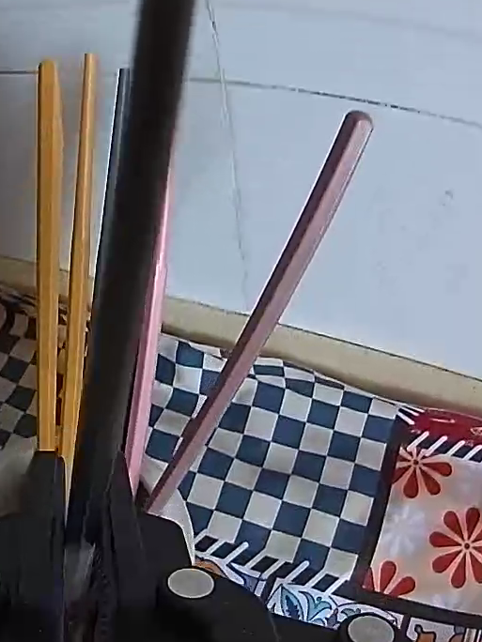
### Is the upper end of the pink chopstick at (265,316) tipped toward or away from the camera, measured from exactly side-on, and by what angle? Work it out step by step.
Ends: upper (364,113); lower (149,512)
Axis, lower to upper (right, down, forward): [0.44, -0.82, -0.36]
Result: Toward by 23°

